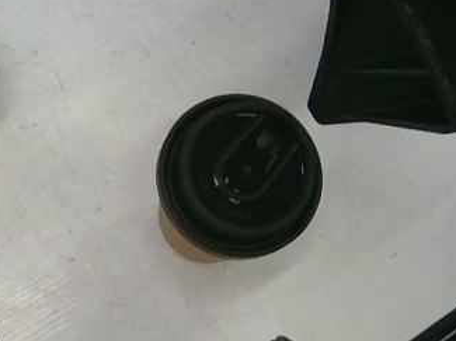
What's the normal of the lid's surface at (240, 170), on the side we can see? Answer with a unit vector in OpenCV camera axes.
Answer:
[0.24, -0.21, -0.95]
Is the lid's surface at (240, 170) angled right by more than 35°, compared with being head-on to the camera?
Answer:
No.
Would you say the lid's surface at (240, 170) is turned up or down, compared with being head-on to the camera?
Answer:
Up.
